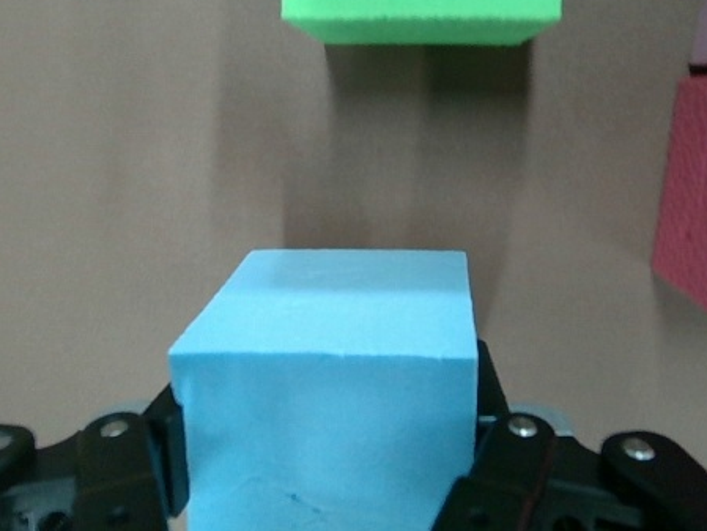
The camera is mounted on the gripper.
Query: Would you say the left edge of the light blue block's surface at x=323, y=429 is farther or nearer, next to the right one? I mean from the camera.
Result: farther
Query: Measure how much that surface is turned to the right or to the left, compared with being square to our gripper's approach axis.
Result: 4 degrees to the left
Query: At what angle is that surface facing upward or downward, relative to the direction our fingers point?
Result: 5 degrees downward
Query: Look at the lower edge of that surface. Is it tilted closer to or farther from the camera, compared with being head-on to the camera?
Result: farther from the camera
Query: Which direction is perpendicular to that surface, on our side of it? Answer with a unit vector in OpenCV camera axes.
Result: (-0.12, 0.34, -0.93)
